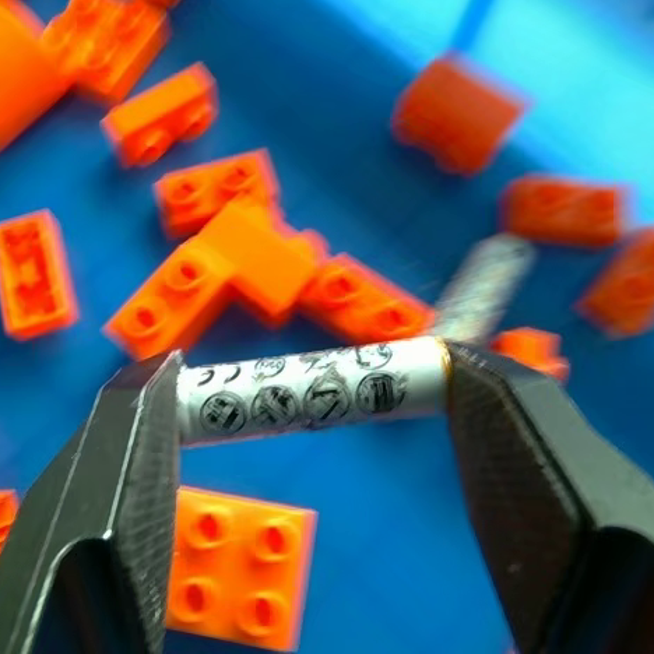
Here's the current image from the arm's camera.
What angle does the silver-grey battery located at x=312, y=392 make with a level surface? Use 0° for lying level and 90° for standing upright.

3°

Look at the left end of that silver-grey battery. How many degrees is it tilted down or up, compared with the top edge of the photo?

9° down

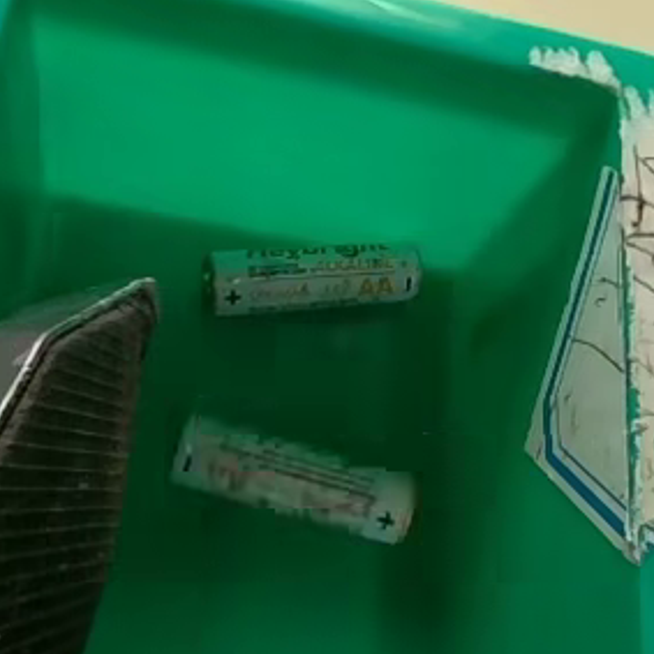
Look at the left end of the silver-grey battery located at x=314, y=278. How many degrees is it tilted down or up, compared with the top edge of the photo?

5° down

